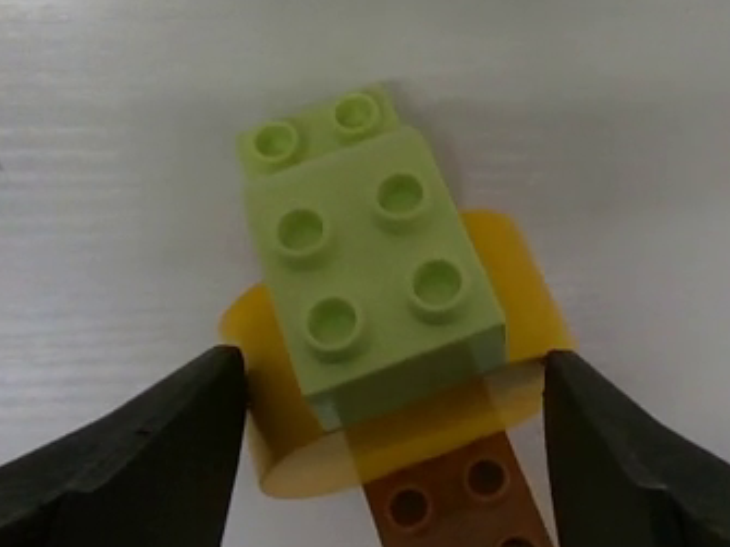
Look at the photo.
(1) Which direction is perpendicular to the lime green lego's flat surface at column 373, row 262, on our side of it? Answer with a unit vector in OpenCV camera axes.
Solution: (-0.13, -0.45, -0.89)
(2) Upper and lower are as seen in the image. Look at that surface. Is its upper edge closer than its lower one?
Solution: No.
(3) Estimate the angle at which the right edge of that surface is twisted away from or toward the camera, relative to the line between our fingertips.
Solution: 3 degrees toward.
